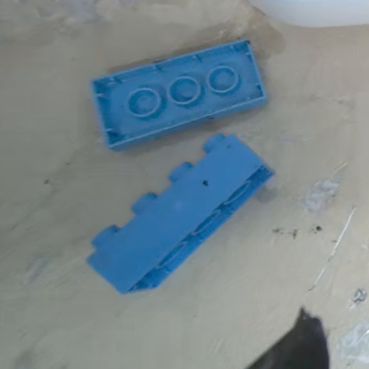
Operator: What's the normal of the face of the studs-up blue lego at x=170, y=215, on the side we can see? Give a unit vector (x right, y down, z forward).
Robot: (-0.30, -0.14, -0.94)
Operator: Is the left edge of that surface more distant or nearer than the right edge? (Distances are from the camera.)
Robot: more distant
